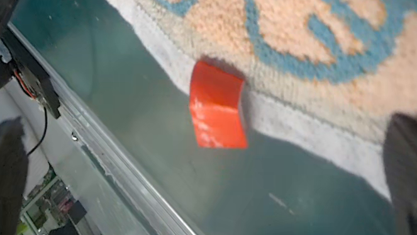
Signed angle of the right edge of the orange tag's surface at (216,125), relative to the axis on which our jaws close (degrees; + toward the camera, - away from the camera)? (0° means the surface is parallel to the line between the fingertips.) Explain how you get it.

Normal (right, down, forward): [-0.39, 0.81, -0.43]
Line between the fingertips: [1.00, -0.01, 0.04]
Result: 25

